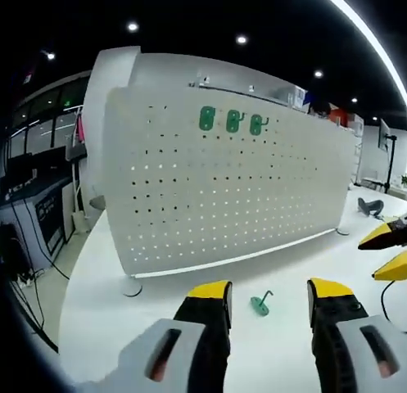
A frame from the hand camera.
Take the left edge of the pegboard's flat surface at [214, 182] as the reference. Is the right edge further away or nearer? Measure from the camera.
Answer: further away
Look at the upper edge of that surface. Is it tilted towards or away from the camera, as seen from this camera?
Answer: towards
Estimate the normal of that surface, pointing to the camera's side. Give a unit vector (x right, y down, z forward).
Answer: (0.24, 0.28, -0.93)
